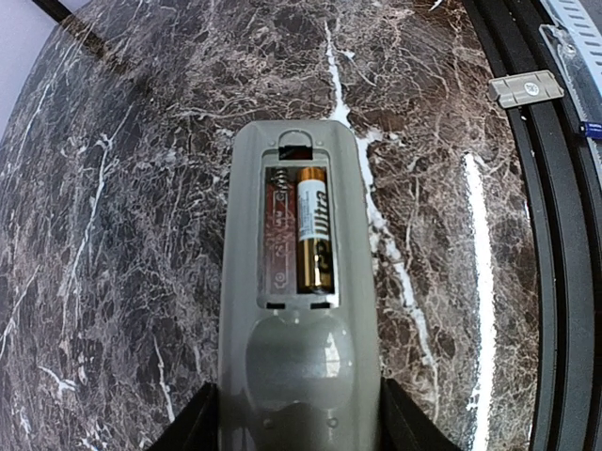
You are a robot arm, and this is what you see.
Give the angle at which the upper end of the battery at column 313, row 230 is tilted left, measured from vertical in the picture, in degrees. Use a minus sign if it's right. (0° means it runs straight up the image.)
1
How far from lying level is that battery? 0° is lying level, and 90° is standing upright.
11°.
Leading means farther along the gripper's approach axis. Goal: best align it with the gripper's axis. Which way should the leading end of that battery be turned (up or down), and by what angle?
Turn it 40° down.
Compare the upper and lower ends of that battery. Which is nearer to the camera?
The lower end.
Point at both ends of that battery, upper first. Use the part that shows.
column 311, row 166 and column 315, row 293
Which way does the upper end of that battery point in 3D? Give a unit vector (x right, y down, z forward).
(-0.01, -0.90, 0.44)
